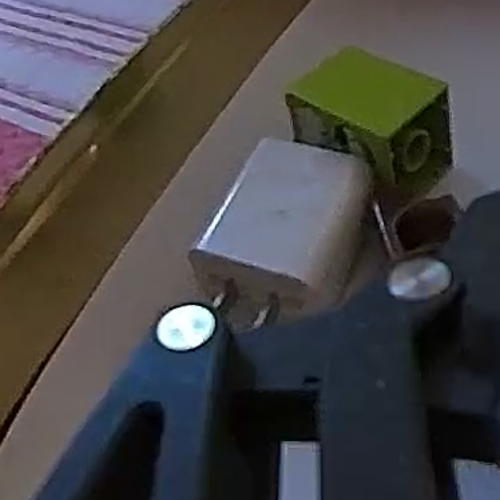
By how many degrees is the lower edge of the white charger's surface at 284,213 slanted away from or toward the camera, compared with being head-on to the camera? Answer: Toward the camera by 47°.
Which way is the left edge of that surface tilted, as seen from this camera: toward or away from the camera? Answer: Away from the camera.
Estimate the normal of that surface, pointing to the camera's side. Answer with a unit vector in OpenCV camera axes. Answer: [-0.22, -0.68, -0.70]
